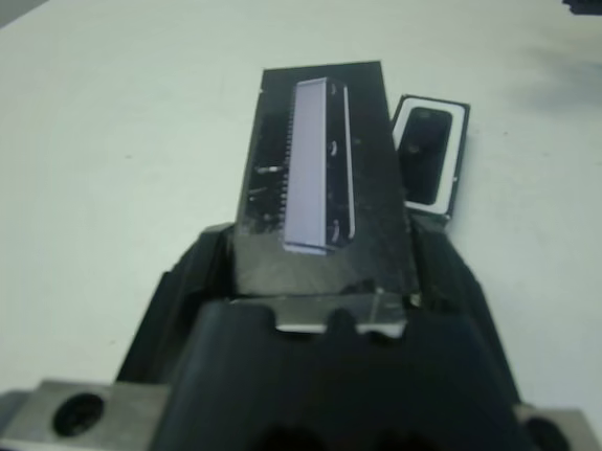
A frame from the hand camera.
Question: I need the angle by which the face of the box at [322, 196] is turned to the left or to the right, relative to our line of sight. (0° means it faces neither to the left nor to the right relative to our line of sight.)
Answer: Left by 6 degrees.

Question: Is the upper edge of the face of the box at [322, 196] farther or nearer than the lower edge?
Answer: Farther.

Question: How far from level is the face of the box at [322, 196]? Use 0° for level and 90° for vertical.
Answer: 2 degrees.

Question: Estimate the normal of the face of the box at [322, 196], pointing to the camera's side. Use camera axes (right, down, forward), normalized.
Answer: [-0.13, -0.58, -0.81]

